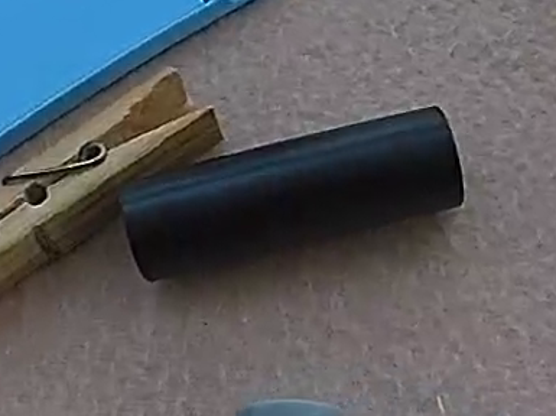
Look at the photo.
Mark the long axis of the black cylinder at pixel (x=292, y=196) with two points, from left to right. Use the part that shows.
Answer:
(x=129, y=243) and (x=457, y=152)
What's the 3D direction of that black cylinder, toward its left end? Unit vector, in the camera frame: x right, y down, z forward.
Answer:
(-0.96, 0.27, 0.01)
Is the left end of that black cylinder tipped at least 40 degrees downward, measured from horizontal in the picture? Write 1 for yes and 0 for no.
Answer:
0
